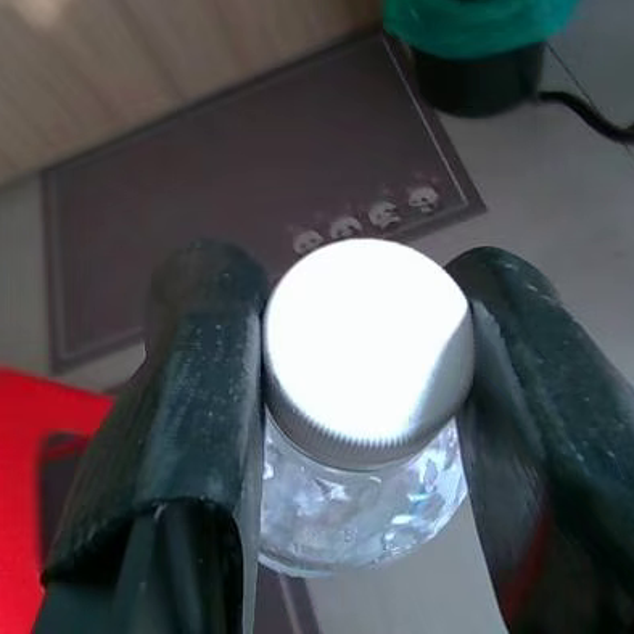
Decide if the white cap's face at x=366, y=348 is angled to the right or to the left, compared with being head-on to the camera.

to the right

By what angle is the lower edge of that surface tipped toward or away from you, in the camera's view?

23 degrees toward me

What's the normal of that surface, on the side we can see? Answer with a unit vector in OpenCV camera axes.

[0.11, -0.43, -0.90]

